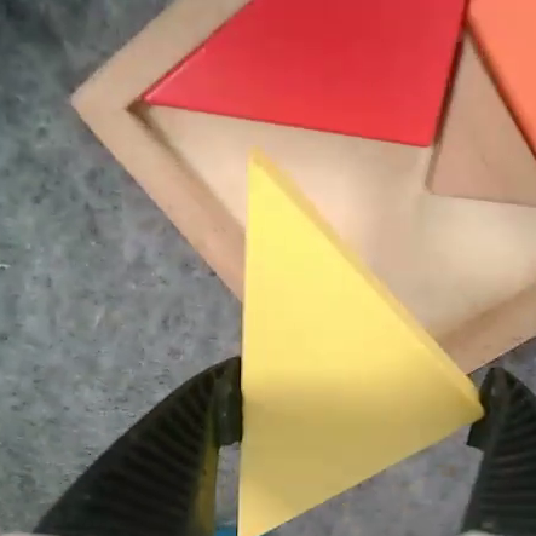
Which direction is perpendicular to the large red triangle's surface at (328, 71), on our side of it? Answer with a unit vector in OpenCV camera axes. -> x=-0.05, y=0.36, z=-0.93
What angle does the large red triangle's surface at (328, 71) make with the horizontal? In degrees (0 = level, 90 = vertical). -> 3 degrees
